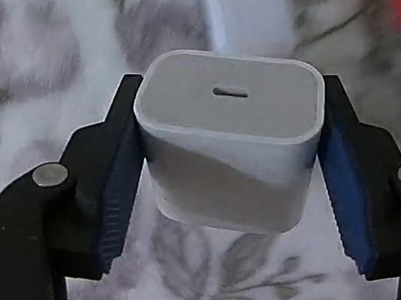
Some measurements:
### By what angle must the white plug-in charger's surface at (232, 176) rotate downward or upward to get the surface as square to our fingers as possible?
turn it upward by 15 degrees

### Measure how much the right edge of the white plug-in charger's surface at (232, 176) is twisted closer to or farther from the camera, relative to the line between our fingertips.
closer to the camera by 8 degrees

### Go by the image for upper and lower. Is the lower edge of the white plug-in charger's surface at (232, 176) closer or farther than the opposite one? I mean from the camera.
farther

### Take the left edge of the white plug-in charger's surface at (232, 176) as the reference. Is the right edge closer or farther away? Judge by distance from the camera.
closer

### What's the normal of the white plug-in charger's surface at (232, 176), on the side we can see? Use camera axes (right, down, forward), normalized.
x=-0.17, y=0.78, z=-0.60

